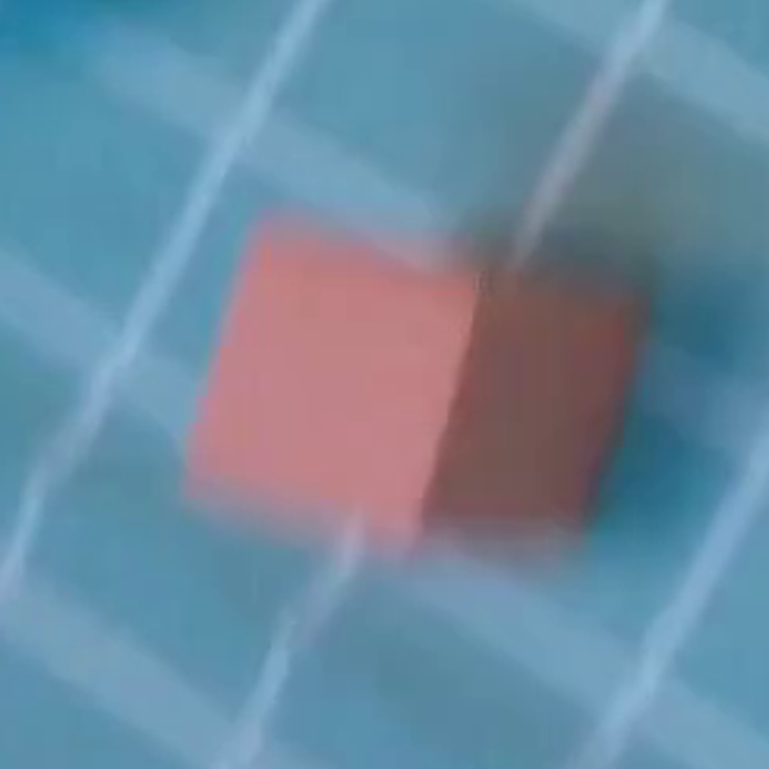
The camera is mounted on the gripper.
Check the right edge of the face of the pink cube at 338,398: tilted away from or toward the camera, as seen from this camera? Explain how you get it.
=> Normal (right, down, forward): (-0.68, -0.06, -0.73)
Result: Toward the camera.
